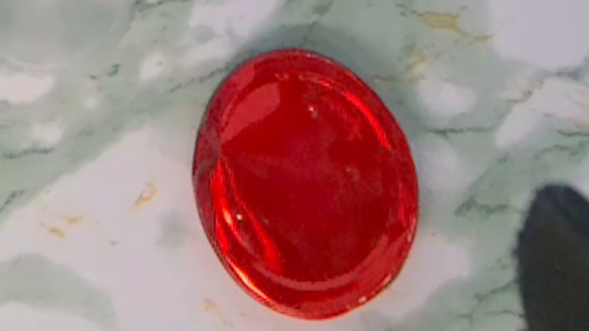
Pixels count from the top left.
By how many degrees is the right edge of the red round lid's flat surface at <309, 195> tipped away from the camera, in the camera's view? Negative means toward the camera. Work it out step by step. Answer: Normal (right, down, forward): [0.02, -0.04, -1.00]
Result: 2
